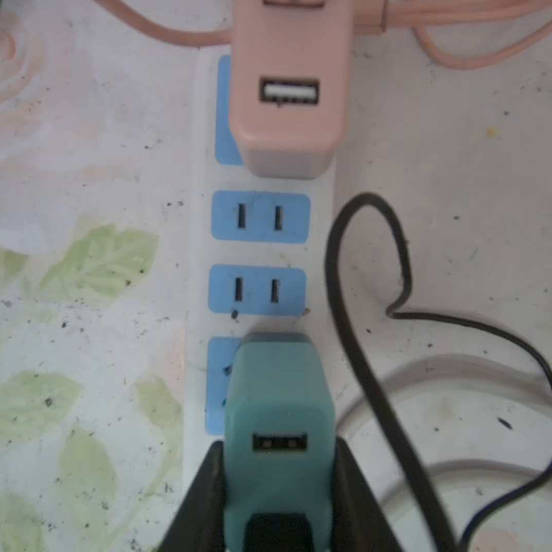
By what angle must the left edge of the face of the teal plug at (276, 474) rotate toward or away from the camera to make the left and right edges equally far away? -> Turn it away from the camera by 2°.
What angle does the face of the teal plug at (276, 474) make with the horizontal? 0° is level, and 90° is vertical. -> 3°.
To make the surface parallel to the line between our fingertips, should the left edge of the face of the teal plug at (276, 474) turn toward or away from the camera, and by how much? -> Turn it away from the camera by 1°.
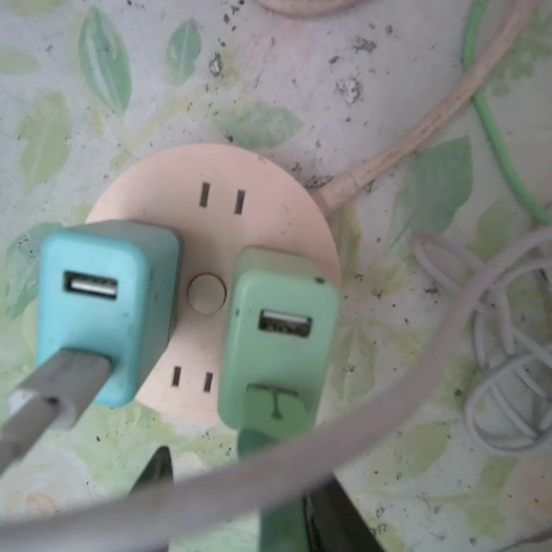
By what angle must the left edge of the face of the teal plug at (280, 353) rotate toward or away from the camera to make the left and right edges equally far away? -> Turn it away from the camera by 6°.
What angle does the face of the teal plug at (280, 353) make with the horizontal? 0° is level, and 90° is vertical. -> 2°.
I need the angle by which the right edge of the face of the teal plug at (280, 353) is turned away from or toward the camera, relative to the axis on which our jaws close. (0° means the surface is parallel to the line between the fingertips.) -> Toward the camera by 2°.
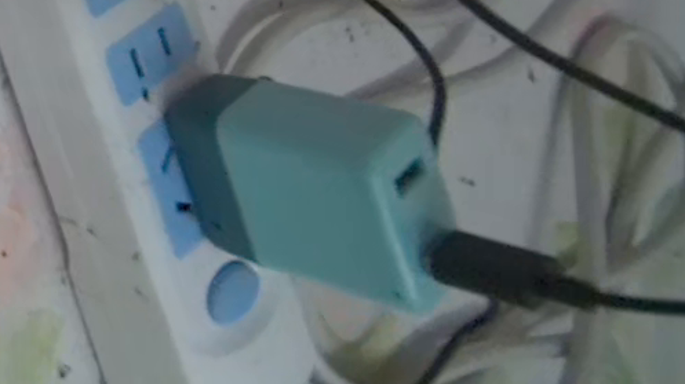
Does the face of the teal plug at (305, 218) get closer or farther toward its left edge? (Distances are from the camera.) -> Farther.
